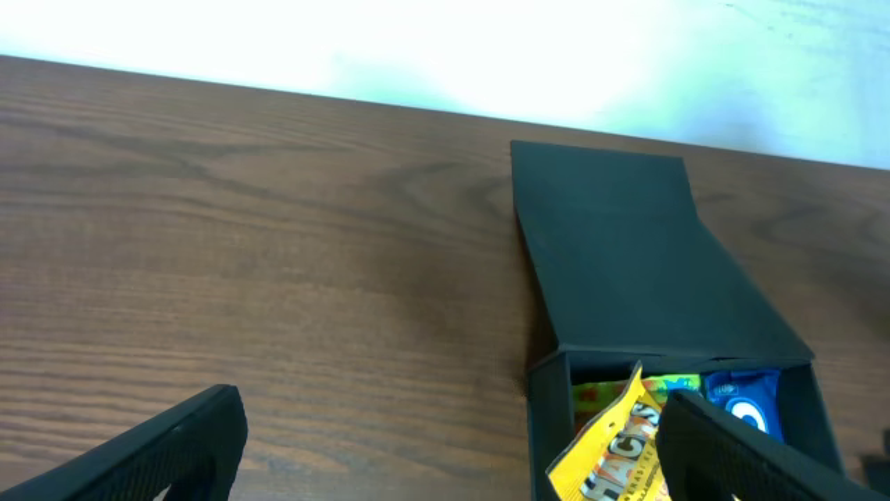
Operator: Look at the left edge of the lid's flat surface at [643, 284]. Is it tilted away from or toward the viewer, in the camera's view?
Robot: Toward.
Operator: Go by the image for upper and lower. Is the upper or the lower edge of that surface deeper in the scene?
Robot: Upper.
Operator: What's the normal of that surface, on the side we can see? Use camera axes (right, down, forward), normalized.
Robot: (0.12, -0.75, -0.64)
